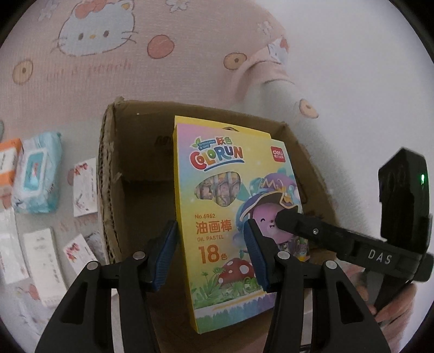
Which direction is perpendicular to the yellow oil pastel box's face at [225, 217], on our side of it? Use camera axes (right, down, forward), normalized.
x=0.40, y=-0.36, z=-0.84
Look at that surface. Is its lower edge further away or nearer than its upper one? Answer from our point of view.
Nearer.
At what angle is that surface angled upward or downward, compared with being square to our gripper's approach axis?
37 degrees up.
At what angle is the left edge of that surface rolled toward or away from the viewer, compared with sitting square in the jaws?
22 degrees toward.
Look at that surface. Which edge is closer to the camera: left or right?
Left.
